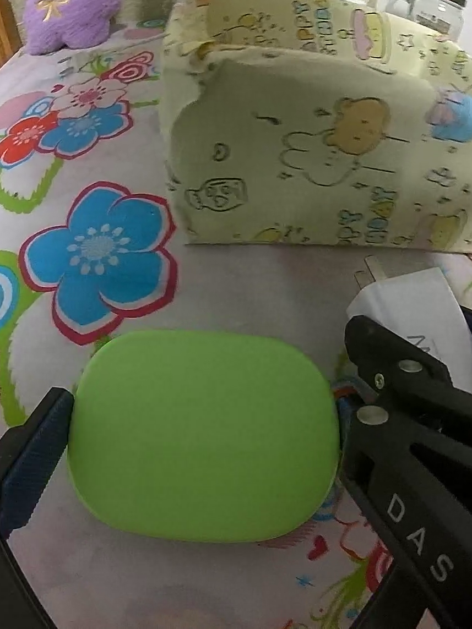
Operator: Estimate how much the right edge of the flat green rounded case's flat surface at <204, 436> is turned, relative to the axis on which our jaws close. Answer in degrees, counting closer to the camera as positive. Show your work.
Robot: Normal (right, down, forward): x=0.09, y=-0.42, z=-0.90
Line between the fingertips: x=0.99, y=0.00, z=0.11
Result: 1
